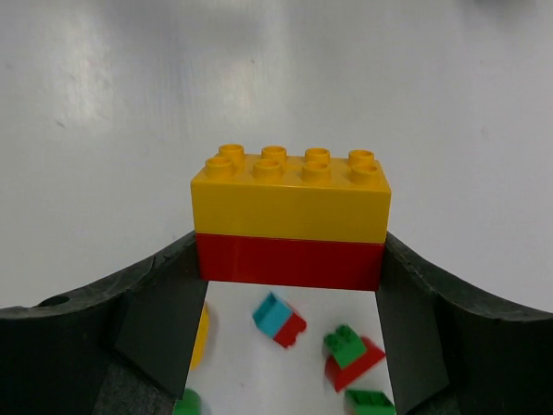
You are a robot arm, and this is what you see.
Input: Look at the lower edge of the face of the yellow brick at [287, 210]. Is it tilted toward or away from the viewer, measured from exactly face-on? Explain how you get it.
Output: Normal (right, down, forward): [-0.13, 0.44, -0.89]
Result: Away.
